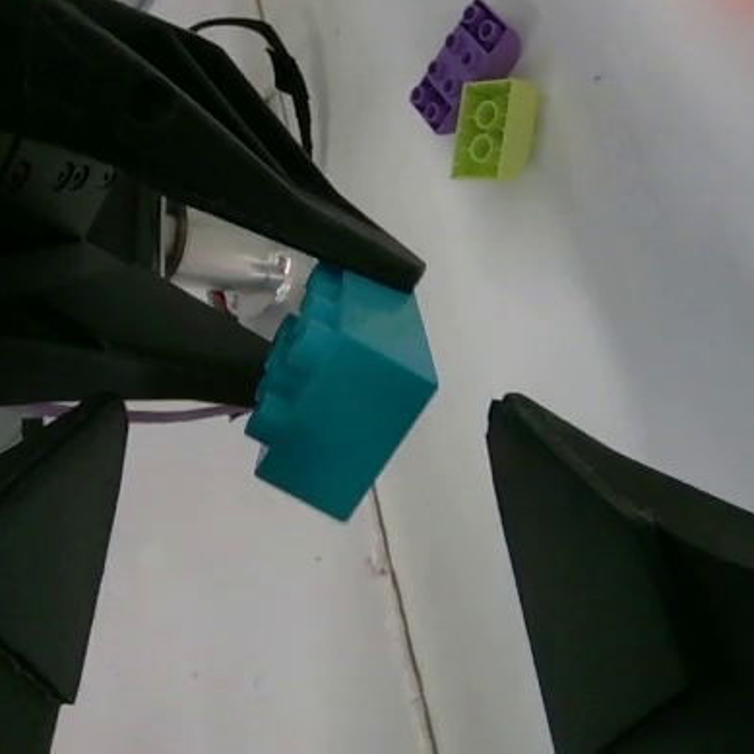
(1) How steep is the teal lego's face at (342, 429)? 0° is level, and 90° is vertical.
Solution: 50°
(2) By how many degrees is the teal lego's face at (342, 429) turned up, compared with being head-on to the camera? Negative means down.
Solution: -25
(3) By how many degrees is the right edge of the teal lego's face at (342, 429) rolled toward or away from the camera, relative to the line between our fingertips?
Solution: Toward the camera by 6°
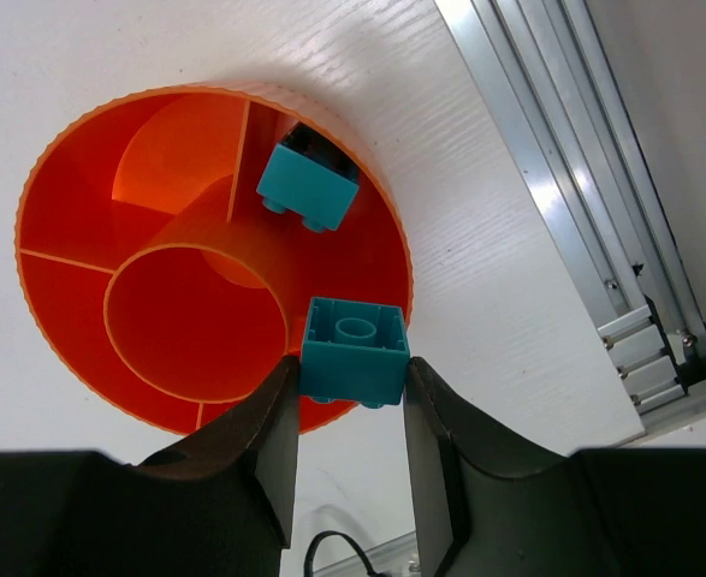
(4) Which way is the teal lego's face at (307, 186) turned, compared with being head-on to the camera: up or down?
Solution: Down
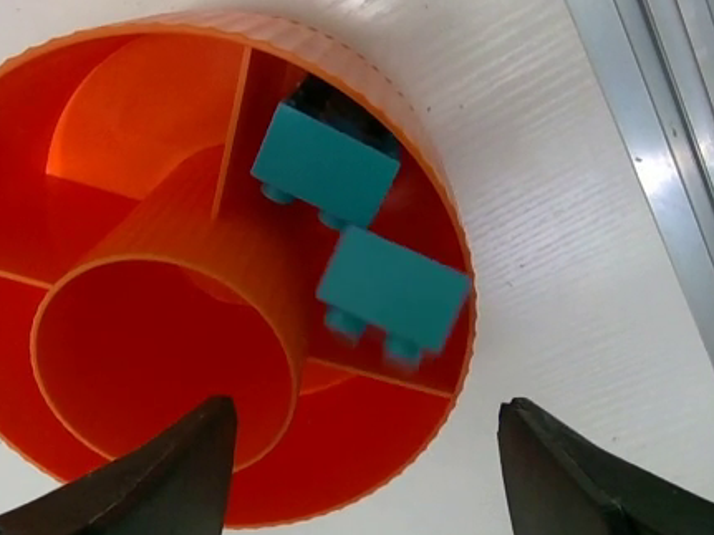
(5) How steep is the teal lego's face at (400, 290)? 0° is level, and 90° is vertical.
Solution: 11°
